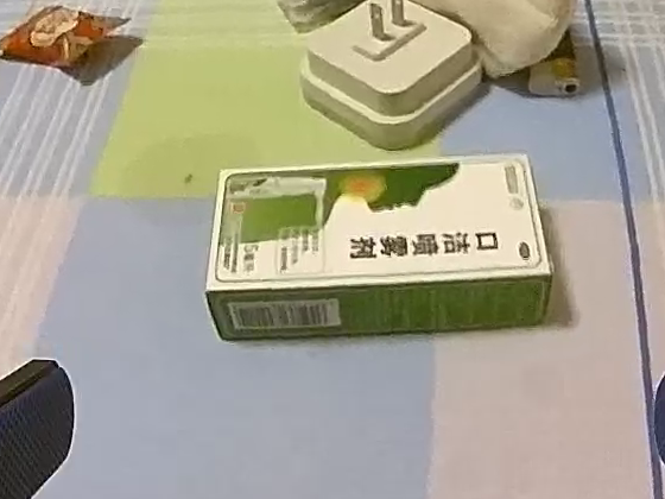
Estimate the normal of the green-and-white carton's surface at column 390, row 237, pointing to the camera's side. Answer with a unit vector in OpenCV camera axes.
[-0.06, -0.57, -0.82]
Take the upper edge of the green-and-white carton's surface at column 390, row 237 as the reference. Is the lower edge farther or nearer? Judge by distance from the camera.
nearer
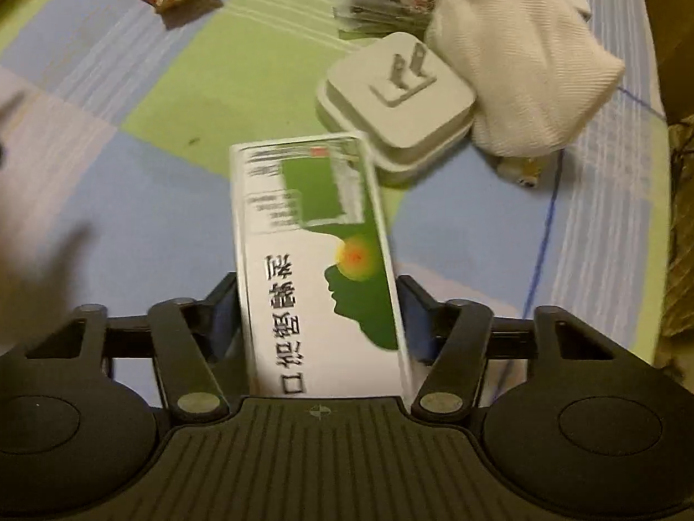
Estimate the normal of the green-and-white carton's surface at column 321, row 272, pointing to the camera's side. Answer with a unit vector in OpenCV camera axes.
[0.07, -0.34, -0.94]
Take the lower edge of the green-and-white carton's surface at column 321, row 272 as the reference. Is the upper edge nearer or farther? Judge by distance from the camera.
farther
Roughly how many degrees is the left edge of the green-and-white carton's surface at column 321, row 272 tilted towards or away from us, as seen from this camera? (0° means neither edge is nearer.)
1 deg towards
